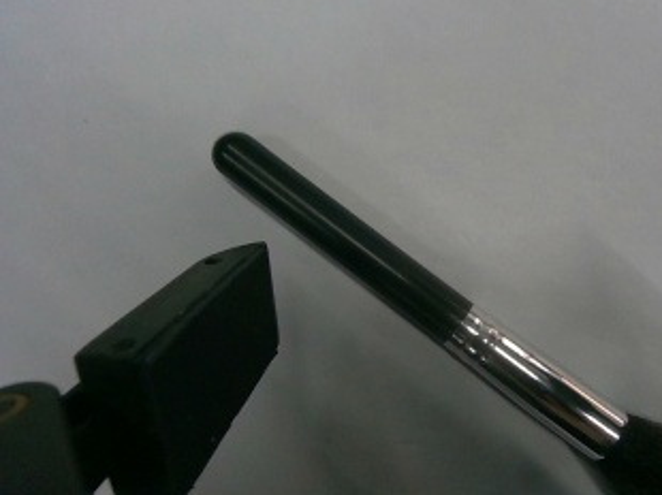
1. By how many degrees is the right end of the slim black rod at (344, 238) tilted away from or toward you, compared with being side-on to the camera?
Toward by 12 degrees.
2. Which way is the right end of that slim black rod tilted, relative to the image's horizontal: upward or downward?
Down.
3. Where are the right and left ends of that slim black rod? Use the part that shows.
(459, 324) and (216, 141)
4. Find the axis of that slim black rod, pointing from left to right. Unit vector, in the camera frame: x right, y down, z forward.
[0.77, 0.60, -0.20]
